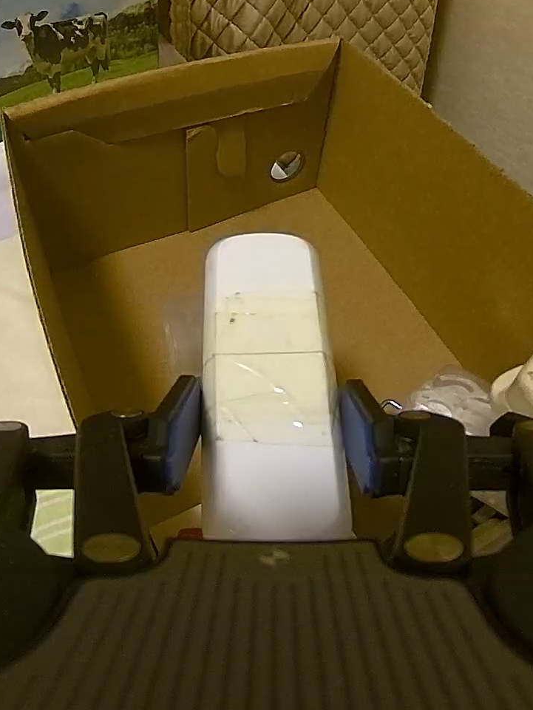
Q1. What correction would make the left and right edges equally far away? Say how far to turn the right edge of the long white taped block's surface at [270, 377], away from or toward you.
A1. 0 degrees

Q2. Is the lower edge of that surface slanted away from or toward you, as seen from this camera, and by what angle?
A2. 29 degrees toward

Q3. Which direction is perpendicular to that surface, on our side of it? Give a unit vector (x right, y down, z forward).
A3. [0.00, -0.52, -0.85]

